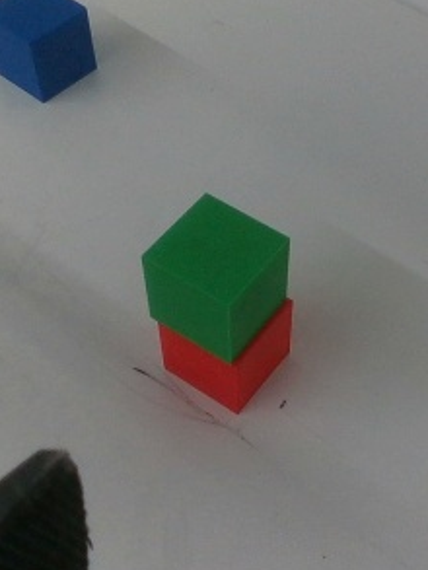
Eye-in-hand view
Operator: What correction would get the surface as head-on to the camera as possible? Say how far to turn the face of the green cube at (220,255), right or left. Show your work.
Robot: Normal (right, down, forward): x=-0.05, y=-0.54, z=-0.84
Result: turn it 3° right
